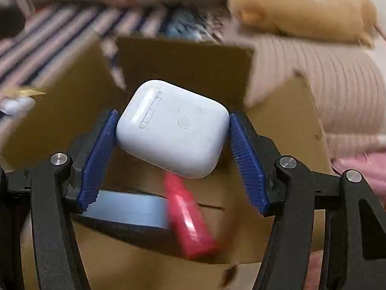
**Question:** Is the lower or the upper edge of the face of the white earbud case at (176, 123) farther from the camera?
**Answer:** Upper.

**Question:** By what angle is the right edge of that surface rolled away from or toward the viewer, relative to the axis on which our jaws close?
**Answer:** Away by 6°.

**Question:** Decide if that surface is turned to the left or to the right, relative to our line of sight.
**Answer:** Right.

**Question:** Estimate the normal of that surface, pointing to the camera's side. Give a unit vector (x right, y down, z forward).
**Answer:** (0.19, -0.28, -0.94)

